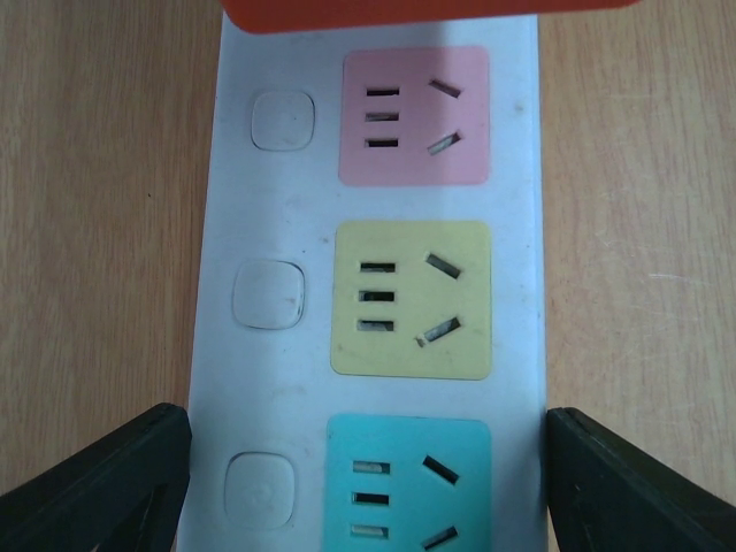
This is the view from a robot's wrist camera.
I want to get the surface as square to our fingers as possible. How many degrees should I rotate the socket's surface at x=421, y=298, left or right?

Turn it right by 6°.

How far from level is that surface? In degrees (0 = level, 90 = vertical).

1°.

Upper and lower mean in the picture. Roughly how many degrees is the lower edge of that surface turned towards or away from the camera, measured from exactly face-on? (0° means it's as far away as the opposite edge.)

Towards by 5°.

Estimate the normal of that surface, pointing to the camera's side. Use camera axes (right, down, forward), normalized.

x=-0.10, y=-0.13, z=-0.99

